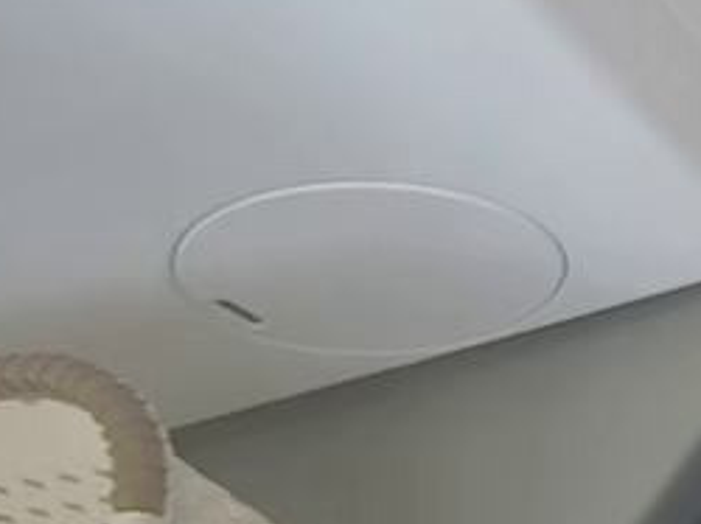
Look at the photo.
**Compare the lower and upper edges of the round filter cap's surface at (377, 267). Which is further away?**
the lower edge

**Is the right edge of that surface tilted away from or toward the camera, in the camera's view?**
toward the camera

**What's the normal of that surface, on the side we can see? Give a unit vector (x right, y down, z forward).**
(-0.13, 0.85, -0.52)

